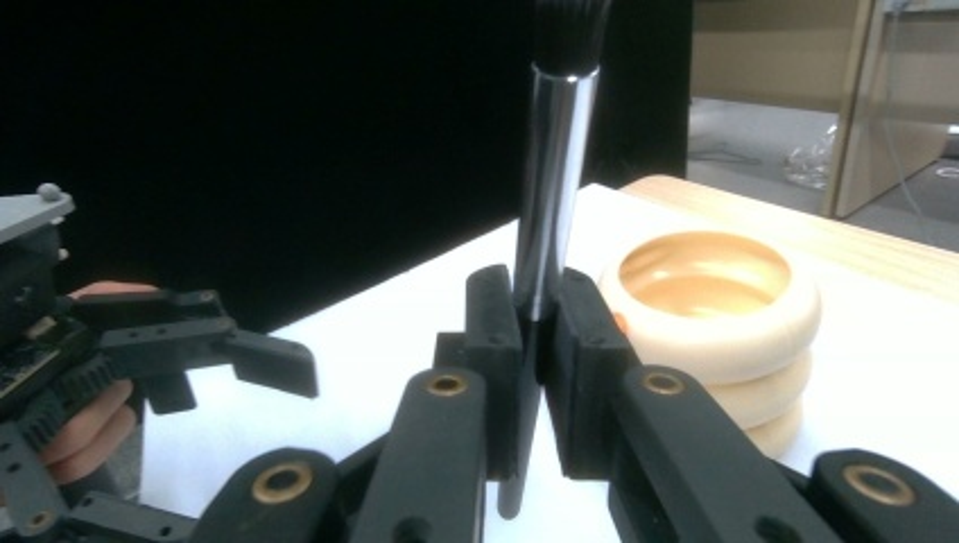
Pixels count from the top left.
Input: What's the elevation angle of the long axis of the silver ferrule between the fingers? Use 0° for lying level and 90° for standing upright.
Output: 75°
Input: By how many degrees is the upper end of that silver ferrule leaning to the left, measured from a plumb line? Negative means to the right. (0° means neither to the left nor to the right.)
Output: -13
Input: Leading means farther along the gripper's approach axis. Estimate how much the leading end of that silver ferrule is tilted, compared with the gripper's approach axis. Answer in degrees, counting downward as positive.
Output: 67
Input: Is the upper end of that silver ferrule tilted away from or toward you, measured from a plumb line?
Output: Toward me
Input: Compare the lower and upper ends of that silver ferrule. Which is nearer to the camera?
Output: The upper end
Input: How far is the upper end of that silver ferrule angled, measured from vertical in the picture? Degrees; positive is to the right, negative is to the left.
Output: 8
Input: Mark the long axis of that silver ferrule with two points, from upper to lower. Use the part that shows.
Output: [566, 68] and [532, 320]
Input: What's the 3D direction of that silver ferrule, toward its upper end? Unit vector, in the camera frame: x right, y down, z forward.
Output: (0.02, -0.75, -0.66)
